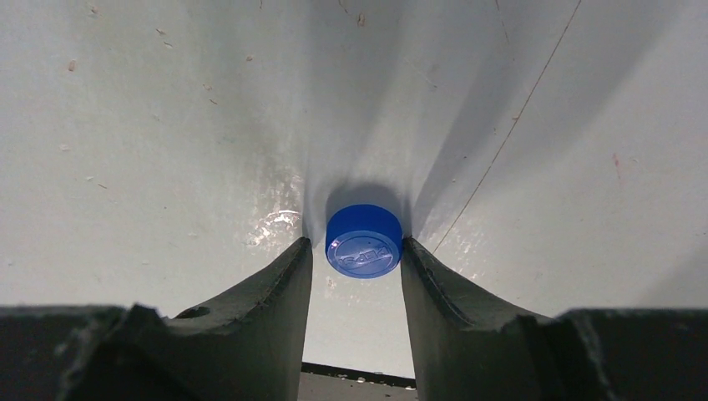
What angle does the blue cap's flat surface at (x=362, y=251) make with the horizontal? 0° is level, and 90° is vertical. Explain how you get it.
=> Normal (right, down, forward): (0.02, 0.60, -0.80)
Up: (-0.04, 0.63, -0.77)
Result: 4°
